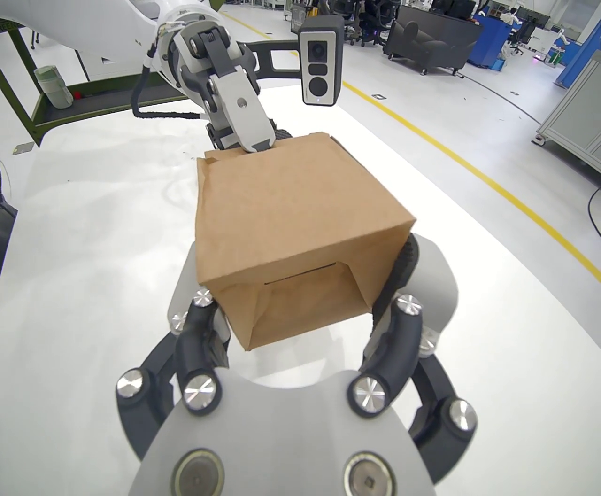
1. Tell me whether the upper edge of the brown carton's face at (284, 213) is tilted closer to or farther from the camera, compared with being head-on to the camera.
Farther from the camera.
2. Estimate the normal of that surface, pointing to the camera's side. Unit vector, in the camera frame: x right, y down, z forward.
[-0.07, -0.61, -0.79]
